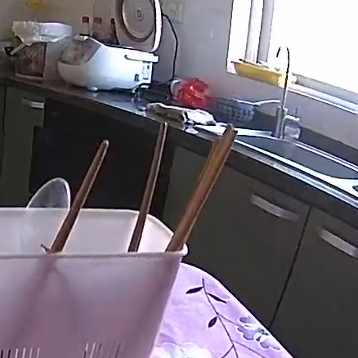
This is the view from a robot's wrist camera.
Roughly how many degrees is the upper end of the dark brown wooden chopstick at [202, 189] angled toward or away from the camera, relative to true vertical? Away by 3 degrees
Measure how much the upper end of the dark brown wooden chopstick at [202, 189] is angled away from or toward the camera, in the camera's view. Toward by 12 degrees
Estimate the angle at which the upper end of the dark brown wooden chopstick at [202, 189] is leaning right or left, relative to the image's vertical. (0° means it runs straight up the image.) Right by 25 degrees
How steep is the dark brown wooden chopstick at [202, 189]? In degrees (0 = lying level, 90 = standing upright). 77 degrees
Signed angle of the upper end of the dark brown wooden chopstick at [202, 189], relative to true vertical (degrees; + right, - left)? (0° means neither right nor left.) 13
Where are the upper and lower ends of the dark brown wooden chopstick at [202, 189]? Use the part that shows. [231, 124] and [171, 253]
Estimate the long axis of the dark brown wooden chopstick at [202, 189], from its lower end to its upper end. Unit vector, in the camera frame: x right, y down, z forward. (0.42, -0.88, -0.21)
